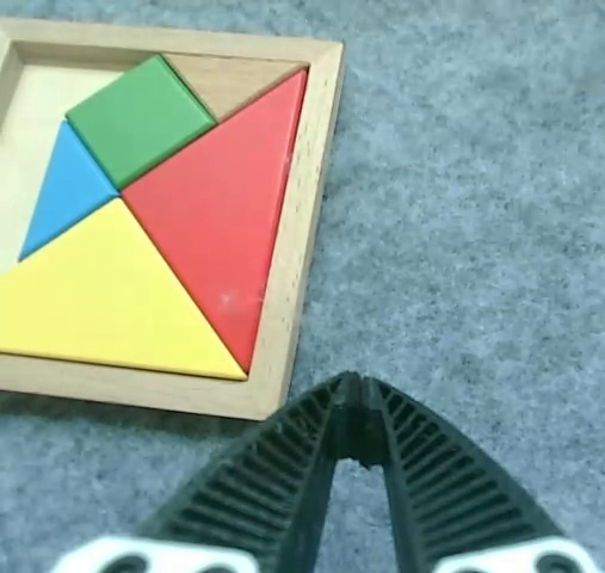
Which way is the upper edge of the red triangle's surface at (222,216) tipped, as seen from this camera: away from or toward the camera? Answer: away from the camera
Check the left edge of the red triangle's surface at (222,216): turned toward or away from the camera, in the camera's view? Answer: away from the camera
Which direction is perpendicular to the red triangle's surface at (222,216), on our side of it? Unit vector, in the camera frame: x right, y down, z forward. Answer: (-0.17, -0.28, -0.94)
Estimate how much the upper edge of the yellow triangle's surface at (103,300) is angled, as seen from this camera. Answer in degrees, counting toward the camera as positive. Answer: -17
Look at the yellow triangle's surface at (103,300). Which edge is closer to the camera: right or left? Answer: the right edge
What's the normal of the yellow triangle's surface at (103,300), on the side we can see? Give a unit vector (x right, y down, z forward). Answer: (-0.19, -0.27, -0.94)
